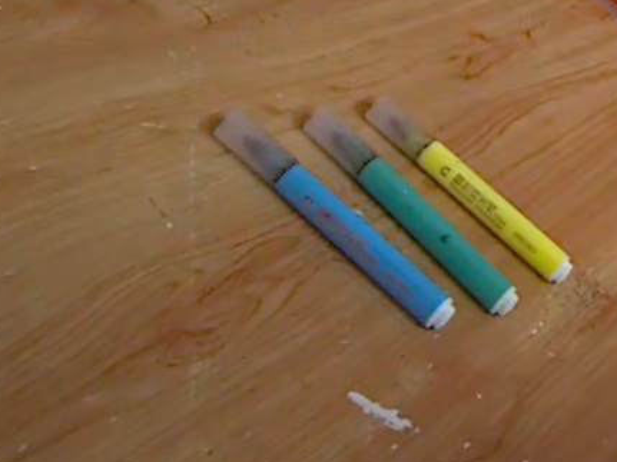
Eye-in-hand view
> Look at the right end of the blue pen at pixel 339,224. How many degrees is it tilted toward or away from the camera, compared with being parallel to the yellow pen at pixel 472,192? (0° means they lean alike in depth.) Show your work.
Ends: right 446,321; left 223,118
Axis, left to right (right, down, forward): x=0.67, y=0.66, z=-0.32
Other ends: right 567,276; left 372,104
Other axis, left to right: x=0.68, y=0.66, z=-0.32
Result: 0 degrees
